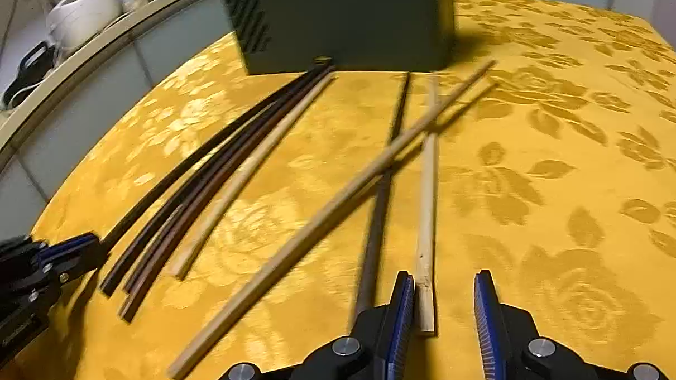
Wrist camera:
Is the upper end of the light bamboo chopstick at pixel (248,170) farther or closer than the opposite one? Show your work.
Ends: upper (334,72); lower (176,277)
Axis, lower to upper (right, down, forward): x=0.40, y=-0.70, z=0.59
Result: Farther

